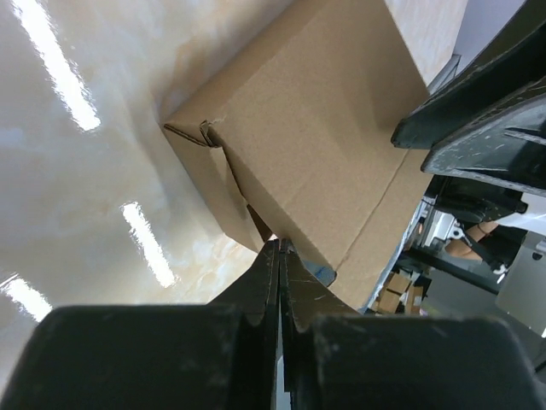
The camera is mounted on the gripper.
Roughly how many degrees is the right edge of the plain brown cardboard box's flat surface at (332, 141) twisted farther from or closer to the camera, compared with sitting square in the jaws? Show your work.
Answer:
Normal (right, down, forward): [0.61, 0.02, -0.80]
Line between the fingertips: [1.00, 0.00, -0.03]
Result: Farther by 39°
